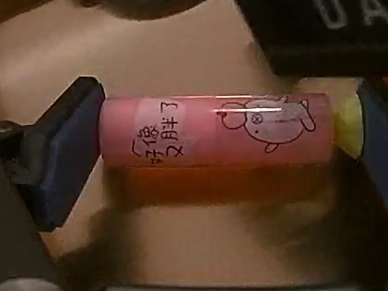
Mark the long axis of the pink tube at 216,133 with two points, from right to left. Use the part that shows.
333,129 and 100,132
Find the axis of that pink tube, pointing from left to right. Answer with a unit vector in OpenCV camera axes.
(1.00, -0.01, -0.03)
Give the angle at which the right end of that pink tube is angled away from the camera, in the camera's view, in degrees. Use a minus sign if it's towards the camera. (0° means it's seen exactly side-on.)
0
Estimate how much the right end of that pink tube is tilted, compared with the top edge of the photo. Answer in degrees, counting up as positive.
1
